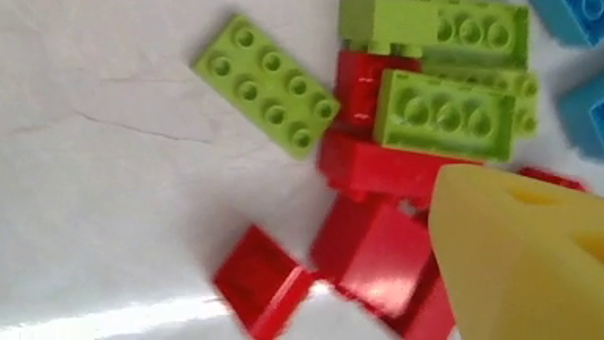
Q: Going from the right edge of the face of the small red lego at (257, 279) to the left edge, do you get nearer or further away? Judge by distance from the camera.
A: Further away.
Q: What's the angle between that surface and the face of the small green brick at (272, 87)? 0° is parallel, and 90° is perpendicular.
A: 85°.
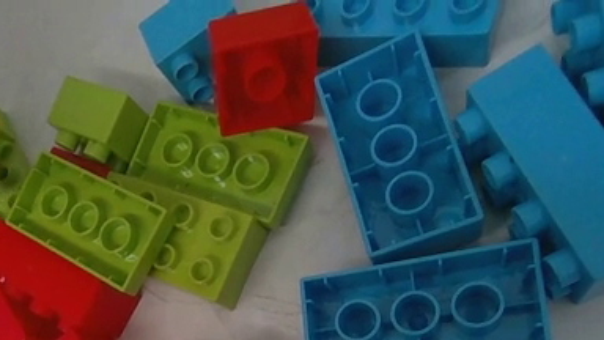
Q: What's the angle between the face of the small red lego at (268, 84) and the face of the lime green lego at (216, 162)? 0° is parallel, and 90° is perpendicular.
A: 59°.
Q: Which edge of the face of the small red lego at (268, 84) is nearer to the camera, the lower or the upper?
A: Upper.
